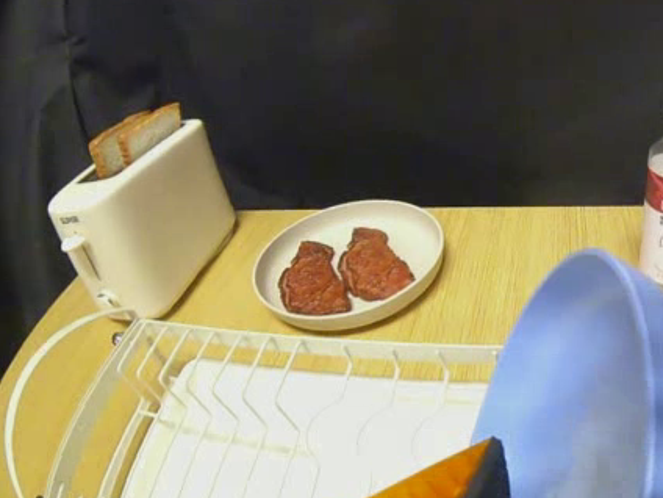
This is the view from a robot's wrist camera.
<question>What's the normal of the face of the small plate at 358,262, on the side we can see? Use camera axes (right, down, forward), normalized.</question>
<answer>(-0.24, -0.80, -0.55)</answer>
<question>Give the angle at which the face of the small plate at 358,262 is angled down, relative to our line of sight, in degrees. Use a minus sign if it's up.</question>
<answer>-53</answer>
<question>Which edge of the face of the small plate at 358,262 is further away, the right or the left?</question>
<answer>the left edge</answer>
